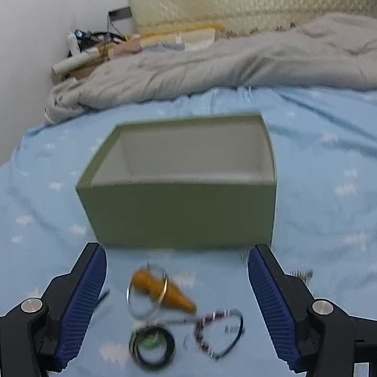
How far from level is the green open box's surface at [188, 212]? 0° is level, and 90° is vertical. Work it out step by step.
Normal (right, down, forward): (-0.14, 0.58, -0.81)
Up: (-0.15, -0.79, -0.59)
Result: 87 deg.
